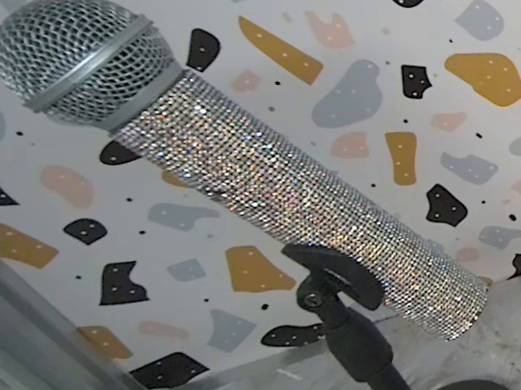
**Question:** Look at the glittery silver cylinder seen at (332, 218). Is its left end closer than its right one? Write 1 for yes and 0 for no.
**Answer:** 1

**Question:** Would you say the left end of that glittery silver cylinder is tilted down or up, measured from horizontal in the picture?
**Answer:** Up

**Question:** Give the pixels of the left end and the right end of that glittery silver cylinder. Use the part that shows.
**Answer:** (146, 104) and (482, 309)

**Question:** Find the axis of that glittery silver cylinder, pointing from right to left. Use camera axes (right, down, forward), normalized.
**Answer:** x=-0.79, y=-0.59, z=-0.18

